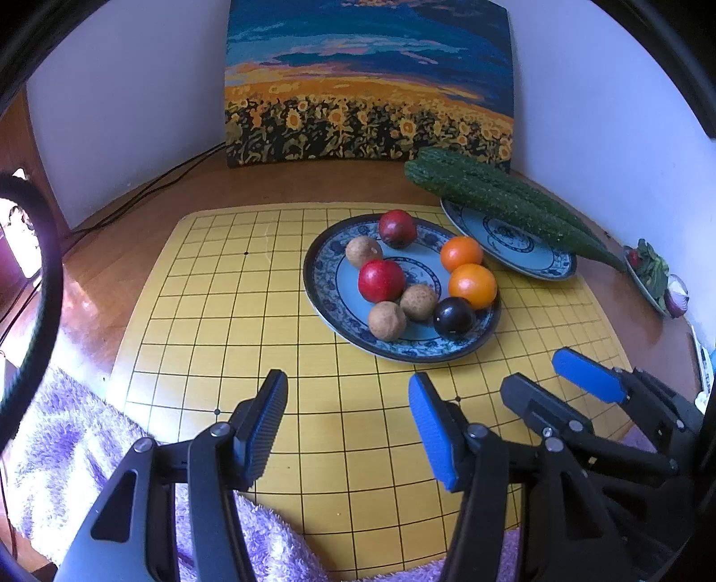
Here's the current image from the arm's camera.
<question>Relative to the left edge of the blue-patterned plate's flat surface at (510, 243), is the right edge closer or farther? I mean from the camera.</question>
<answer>farther</answer>
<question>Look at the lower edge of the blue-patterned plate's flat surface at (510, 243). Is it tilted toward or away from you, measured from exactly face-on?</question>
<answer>toward</answer>
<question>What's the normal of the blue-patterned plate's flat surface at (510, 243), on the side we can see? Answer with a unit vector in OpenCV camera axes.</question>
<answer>[0.09, -0.67, -0.74]</answer>
